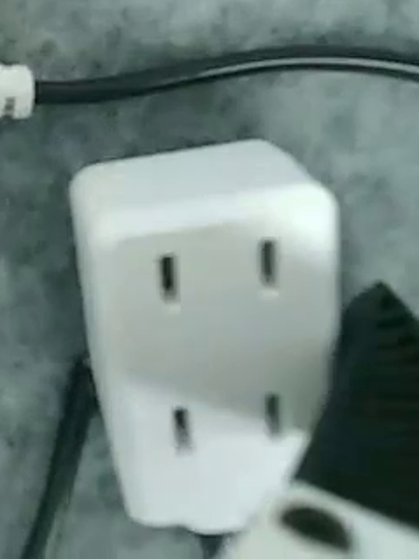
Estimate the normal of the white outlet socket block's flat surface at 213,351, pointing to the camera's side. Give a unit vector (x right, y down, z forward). (0.20, 0.42, -0.89)
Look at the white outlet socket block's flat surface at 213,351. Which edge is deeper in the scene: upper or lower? lower
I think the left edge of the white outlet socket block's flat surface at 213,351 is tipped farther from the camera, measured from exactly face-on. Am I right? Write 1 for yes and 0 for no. 0
